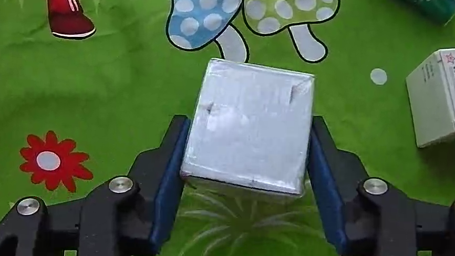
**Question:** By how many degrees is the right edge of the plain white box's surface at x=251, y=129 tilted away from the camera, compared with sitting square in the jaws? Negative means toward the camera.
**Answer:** 1

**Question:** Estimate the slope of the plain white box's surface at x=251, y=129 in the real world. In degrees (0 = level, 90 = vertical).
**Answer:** 9 degrees

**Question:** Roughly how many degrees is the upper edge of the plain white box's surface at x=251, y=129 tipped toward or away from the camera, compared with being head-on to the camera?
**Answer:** Away by 19 degrees

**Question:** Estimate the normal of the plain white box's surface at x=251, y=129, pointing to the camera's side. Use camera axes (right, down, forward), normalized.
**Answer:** (-0.02, -0.34, -0.94)

